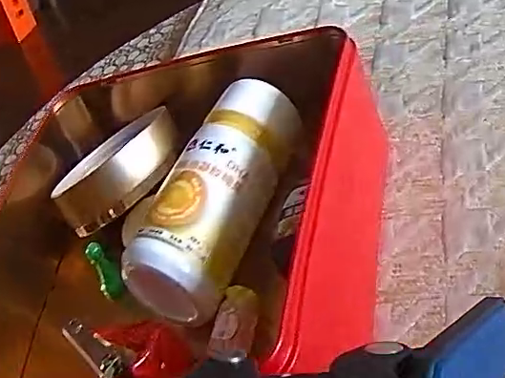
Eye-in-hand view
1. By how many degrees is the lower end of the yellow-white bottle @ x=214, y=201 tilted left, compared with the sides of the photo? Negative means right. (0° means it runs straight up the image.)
29
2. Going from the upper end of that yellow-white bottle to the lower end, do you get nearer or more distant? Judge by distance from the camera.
nearer
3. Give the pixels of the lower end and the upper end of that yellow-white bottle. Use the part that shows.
x=156, y=316 and x=281, y=90
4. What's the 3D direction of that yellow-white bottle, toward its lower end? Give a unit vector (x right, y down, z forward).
(-0.43, 0.73, -0.54)
